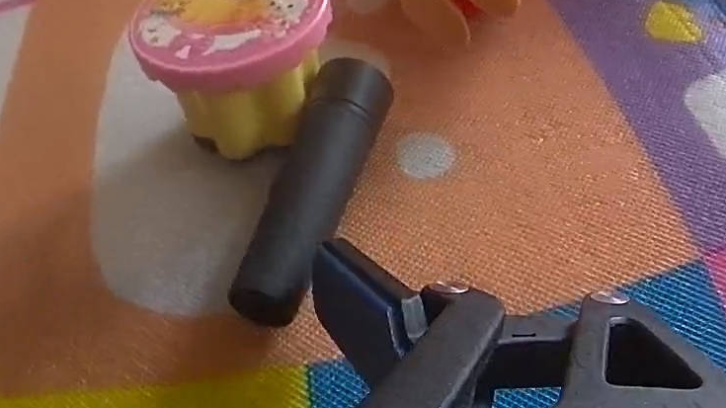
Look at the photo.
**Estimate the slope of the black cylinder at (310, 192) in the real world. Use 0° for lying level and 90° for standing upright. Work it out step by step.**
Ends: upper (362, 61); lower (253, 321)
Axis, lower to upper (right, down, forward): [0.30, -0.82, 0.49]
Up: [-0.11, -0.64, -0.76]
Result: 7°

